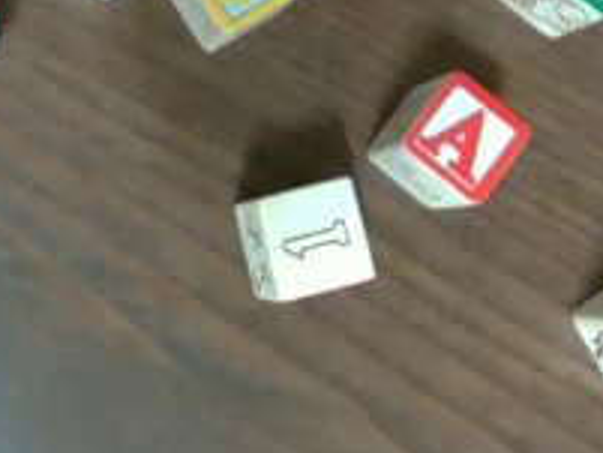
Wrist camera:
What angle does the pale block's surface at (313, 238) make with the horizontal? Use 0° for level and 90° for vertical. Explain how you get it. Normal (right, down, forward): [0.25, 0.00, -0.97]
Up: [0.29, -0.03, -0.96]
Result: 3°
